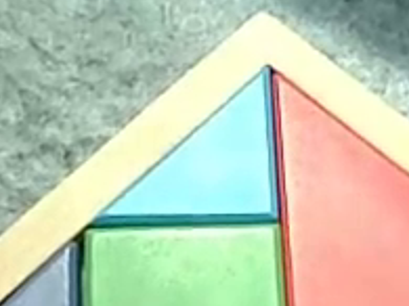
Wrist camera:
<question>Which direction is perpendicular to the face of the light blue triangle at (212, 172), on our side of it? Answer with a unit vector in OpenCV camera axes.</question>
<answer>[-0.02, -0.52, -0.85]</answer>
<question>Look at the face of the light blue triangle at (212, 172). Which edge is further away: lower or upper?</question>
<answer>Upper.</answer>
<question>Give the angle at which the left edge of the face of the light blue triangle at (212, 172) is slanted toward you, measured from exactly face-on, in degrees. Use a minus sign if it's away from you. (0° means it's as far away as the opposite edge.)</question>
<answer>-1</answer>
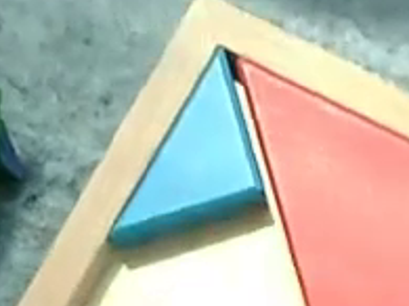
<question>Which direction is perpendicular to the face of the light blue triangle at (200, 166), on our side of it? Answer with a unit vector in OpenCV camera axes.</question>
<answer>[-0.24, -0.42, -0.88]</answer>
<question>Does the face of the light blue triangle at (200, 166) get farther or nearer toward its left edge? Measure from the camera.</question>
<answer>Farther.</answer>
